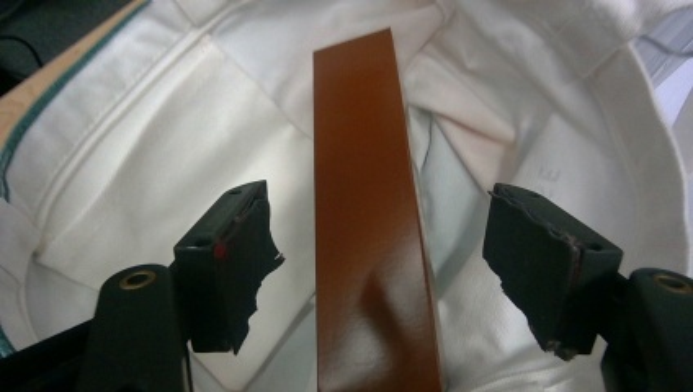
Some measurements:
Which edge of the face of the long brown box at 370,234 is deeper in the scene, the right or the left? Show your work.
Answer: Normal (right, down, forward): [-0.30, -0.38, -0.87]
Result: Left
